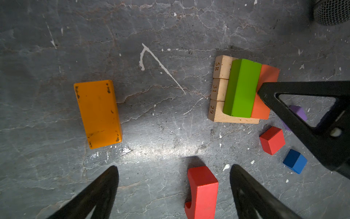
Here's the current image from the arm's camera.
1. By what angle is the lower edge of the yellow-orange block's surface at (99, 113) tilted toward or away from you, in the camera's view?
Away from me by 14 degrees
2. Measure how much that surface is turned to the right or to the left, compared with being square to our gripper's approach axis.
To the right by 16 degrees
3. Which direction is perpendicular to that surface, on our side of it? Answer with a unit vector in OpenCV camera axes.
x=0.28, y=0.21, z=-0.93
